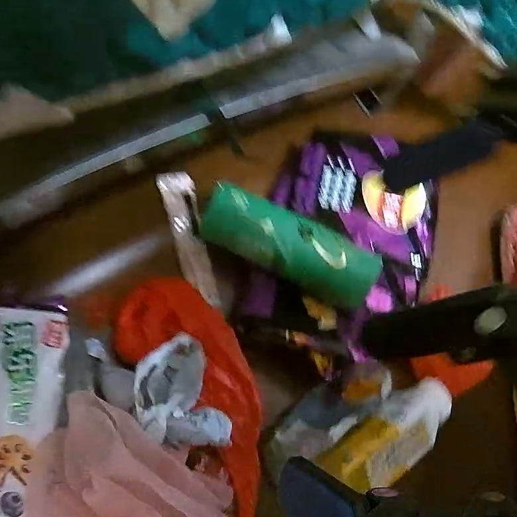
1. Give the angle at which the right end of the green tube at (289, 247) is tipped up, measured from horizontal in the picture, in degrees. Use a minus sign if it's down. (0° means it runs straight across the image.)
-29
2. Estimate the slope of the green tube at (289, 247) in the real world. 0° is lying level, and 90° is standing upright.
15°
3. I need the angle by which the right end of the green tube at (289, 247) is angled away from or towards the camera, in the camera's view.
Towards by 5°
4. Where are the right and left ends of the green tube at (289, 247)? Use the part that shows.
(370, 295) and (205, 203)
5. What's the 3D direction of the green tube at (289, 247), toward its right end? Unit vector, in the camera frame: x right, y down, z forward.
[0.87, 0.47, -0.12]
